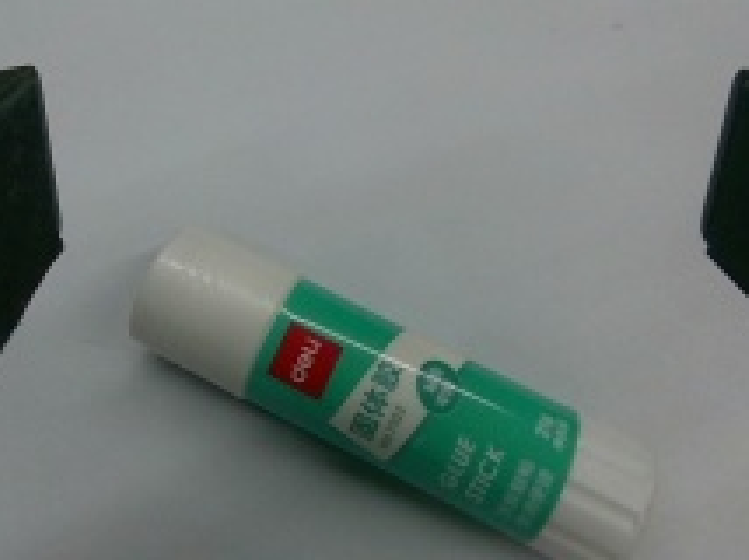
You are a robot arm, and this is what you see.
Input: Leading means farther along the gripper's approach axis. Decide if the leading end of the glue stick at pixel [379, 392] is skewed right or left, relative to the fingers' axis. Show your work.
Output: Ends: left [150, 269]; right [640, 530]
Axis, right to left (right, down, forward): [-0.90, -0.44, 0.06]
Fingers: [-0.05, -0.47, 0.88]
Result: Left
